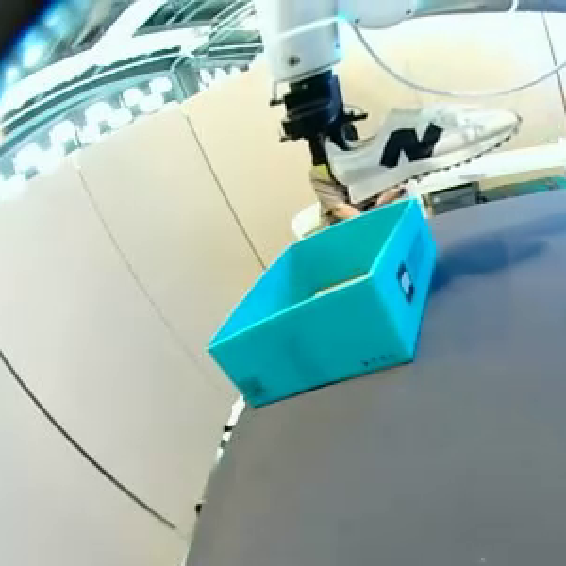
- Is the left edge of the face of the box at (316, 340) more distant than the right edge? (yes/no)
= Yes
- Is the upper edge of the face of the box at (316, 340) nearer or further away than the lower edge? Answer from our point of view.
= Nearer
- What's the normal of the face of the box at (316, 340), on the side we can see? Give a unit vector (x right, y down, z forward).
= (-0.34, 0.51, -0.79)
